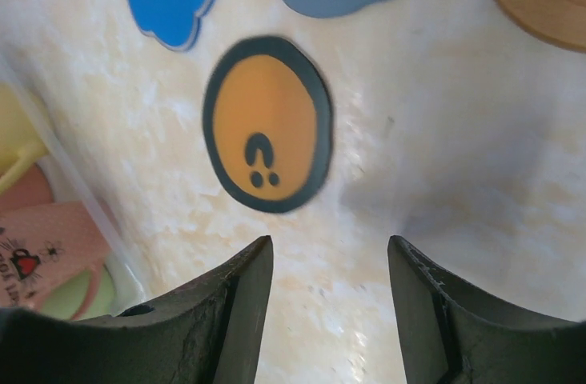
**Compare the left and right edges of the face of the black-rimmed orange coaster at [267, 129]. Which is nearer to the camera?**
right

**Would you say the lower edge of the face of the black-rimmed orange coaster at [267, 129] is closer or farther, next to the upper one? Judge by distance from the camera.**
farther

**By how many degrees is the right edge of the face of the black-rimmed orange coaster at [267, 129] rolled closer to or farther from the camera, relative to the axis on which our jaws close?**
closer by 31°

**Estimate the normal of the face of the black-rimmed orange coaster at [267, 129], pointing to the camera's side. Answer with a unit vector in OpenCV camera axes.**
[-0.61, 0.31, -0.73]

